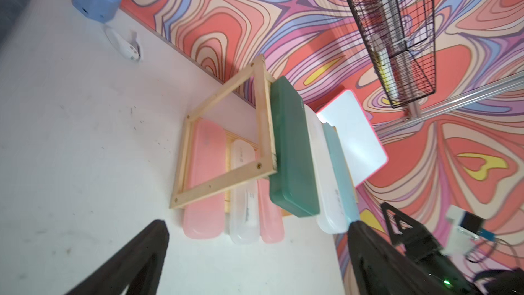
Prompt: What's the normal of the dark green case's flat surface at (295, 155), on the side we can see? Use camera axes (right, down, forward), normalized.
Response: (0.74, -0.33, -0.58)

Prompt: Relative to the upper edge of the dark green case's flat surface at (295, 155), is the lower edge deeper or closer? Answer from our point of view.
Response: closer

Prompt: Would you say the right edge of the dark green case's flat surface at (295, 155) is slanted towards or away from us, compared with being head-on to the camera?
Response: away

